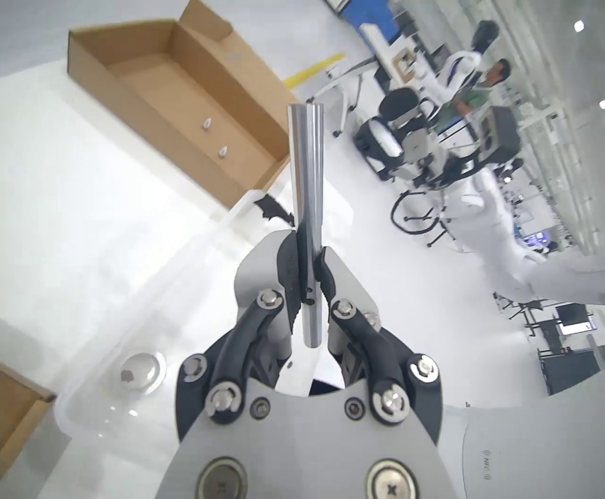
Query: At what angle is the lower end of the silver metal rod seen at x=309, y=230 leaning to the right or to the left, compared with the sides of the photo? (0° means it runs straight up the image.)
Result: Right by 1°
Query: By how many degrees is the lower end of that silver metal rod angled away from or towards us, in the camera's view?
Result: Away by 28°
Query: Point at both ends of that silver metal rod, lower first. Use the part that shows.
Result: x=311, y=348 and x=306, y=103
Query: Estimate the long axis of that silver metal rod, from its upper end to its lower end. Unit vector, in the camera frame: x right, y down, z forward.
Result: x=0.03, y=0.89, z=0.45
